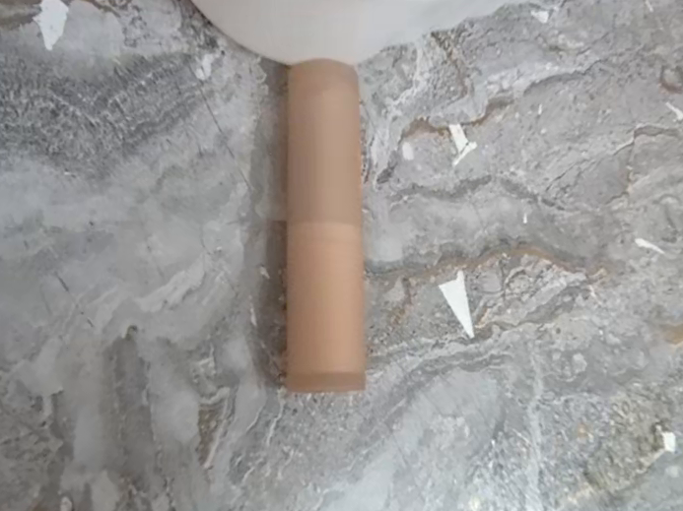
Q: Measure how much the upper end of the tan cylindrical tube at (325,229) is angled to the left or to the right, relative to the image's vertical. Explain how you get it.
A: Ends: upper (322,61); lower (328,391)
Result: Left by 1 deg
